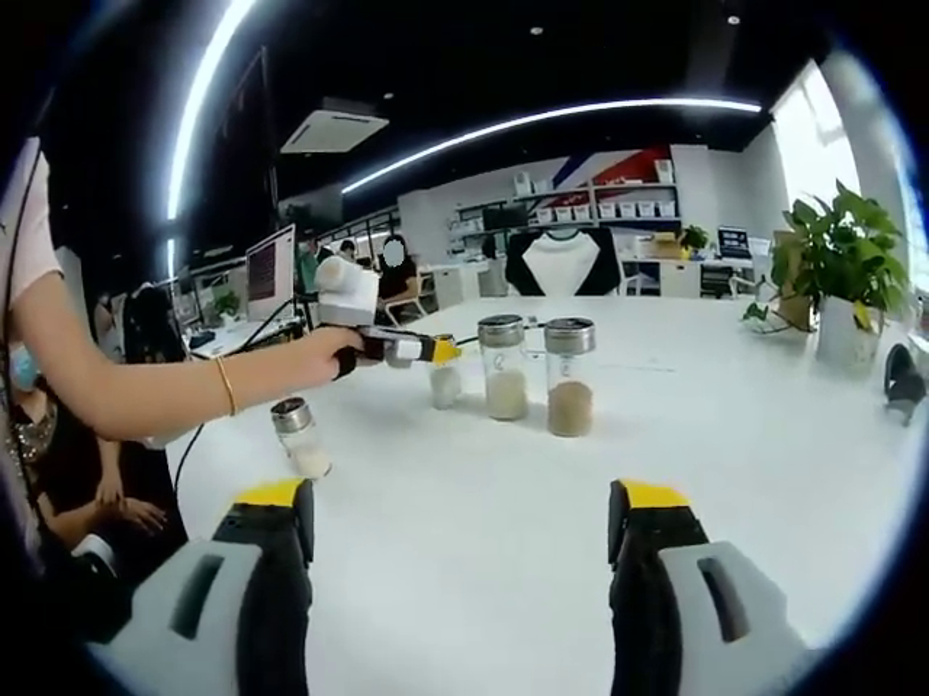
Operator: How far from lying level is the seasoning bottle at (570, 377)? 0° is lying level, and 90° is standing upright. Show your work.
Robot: Ends: lower (567, 437); upper (569, 318)
Axis, upper to lower (right, down, forward): (0.12, 0.94, 0.32)
Up: (-0.14, -0.94, -0.31)
Result: 89 degrees
